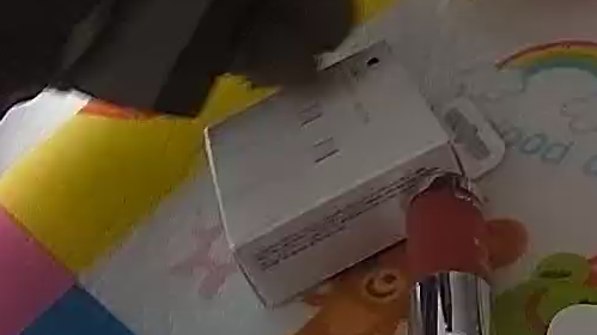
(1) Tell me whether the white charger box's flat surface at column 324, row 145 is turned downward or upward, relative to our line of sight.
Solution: up
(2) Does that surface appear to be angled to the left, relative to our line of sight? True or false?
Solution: true
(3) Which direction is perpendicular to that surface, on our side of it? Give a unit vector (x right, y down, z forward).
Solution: (-0.37, -0.72, -0.58)
